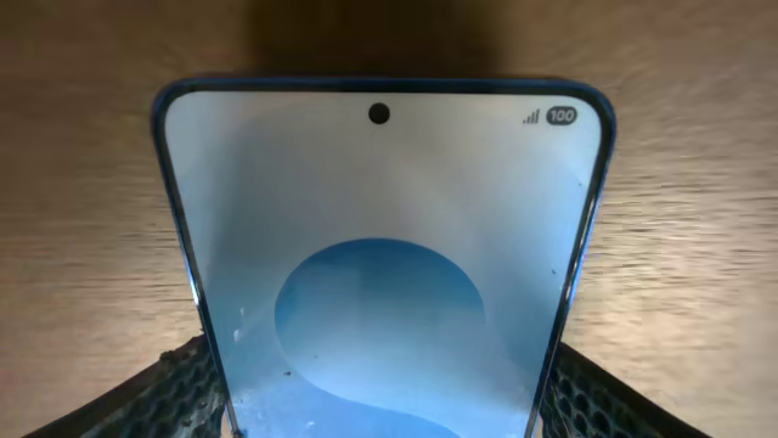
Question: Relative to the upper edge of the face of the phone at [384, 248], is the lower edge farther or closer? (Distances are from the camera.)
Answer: Farther.

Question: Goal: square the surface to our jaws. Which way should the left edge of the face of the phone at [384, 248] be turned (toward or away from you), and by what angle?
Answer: Turn it toward me by 1 degree.

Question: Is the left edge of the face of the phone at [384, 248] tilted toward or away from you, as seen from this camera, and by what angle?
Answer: Away by 3 degrees.

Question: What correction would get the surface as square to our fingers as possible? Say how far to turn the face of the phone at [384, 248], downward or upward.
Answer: Turn it up by 2 degrees.

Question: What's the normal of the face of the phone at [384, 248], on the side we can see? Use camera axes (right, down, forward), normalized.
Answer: x=-0.03, y=0.47, z=-0.88

